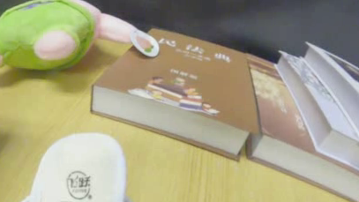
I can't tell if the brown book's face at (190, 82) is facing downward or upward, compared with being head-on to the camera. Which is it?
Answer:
Upward
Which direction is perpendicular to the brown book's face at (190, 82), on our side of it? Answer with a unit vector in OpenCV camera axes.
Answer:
[0.24, -0.83, -0.51]
